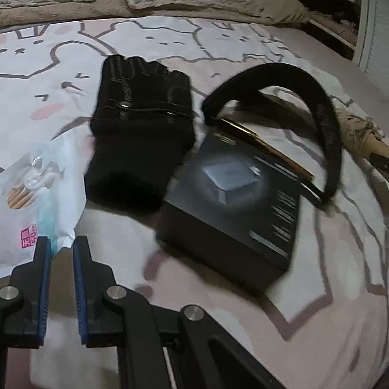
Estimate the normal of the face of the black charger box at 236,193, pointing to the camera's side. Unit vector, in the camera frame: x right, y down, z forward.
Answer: (0.25, -0.61, -0.75)
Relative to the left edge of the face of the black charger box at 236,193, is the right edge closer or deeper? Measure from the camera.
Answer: Deeper.
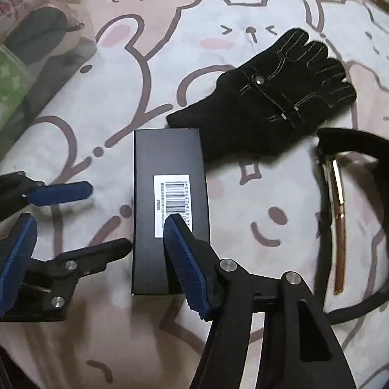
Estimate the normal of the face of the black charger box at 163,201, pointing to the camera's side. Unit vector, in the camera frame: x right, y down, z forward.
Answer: (0.20, -0.28, -0.94)
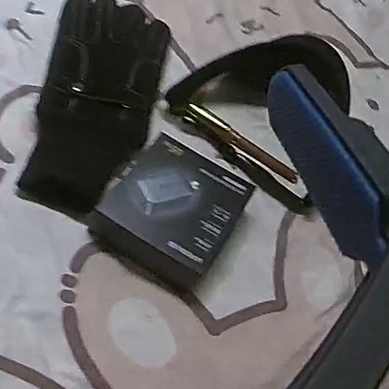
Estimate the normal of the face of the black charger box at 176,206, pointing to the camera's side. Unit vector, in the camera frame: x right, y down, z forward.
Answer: (0.29, -0.45, -0.84)
